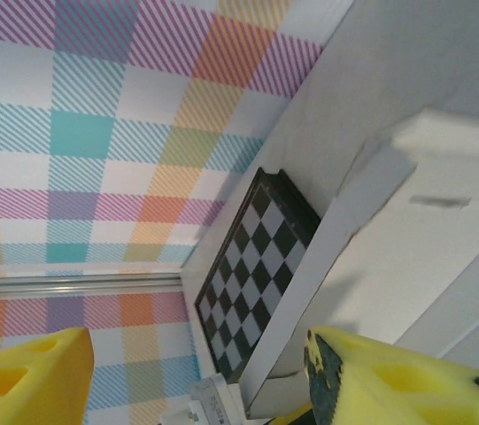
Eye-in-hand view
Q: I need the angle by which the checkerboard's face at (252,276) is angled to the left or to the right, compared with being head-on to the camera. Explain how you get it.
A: Normal (right, down, forward): (-0.86, -0.04, -0.50)
Result: 58° to the left
